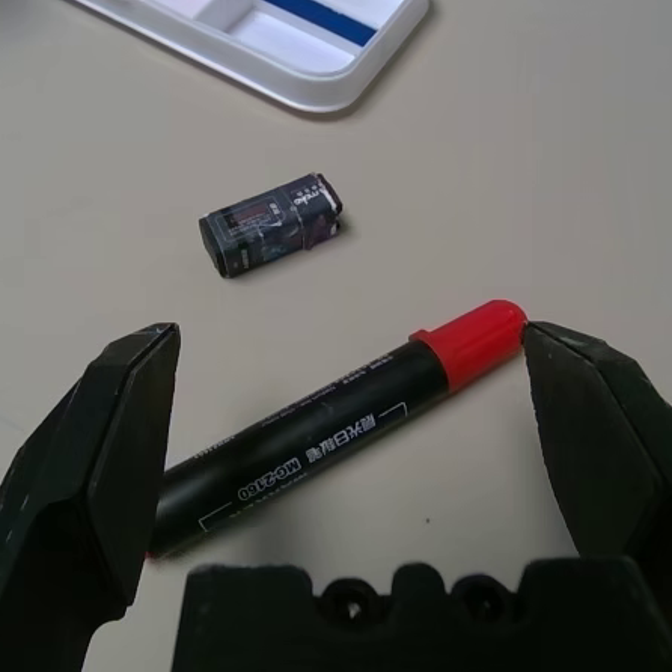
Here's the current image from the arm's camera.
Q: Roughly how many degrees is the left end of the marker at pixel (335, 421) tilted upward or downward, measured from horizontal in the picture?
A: downward by 29 degrees
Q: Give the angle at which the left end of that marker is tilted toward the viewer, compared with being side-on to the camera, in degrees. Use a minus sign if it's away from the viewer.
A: 13
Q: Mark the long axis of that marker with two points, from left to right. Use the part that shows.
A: (138, 530) and (525, 315)
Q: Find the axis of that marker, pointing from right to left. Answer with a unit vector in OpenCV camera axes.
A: x=-0.86, y=0.44, z=-0.27
